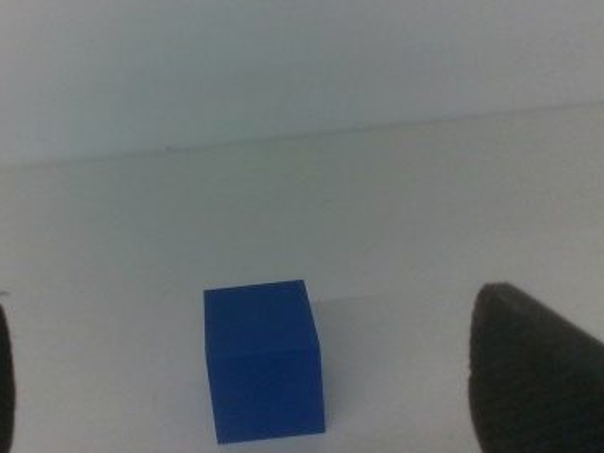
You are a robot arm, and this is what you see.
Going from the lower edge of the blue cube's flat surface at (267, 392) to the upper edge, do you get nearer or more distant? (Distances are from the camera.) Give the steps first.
Normal (right, down, forward): [0.12, 0.60, -0.79]
Result: Nearer.
